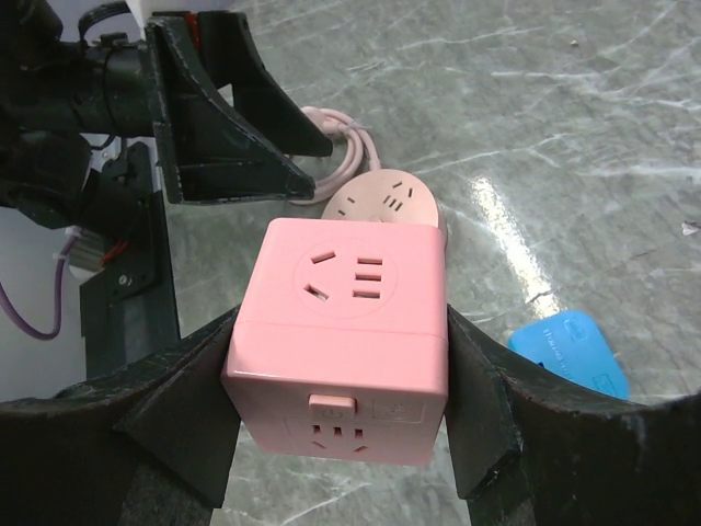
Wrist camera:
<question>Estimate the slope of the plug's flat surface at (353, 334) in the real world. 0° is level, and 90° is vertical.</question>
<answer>29°</answer>
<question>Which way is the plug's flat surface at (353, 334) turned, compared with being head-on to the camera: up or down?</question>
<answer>up</answer>
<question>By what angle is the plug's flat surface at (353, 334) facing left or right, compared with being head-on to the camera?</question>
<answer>4° left</answer>
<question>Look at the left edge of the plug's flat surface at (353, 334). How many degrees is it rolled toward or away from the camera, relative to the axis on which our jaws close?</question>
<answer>2° away</answer>
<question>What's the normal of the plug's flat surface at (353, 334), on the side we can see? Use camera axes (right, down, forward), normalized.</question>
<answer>x=-0.06, y=-0.65, z=-0.76</answer>
